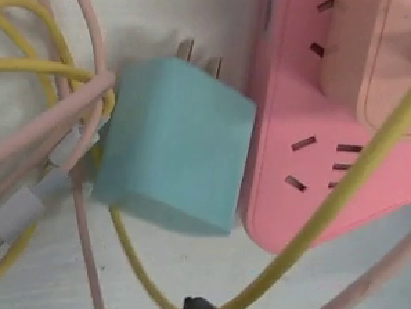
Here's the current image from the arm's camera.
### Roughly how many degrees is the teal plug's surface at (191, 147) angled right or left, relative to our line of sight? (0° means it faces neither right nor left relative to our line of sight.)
Right by 32°

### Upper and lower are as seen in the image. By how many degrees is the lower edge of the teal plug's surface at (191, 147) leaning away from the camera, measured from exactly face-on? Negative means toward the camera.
-2

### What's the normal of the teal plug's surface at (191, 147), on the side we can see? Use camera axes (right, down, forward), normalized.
x=0.55, y=-0.02, z=-0.83

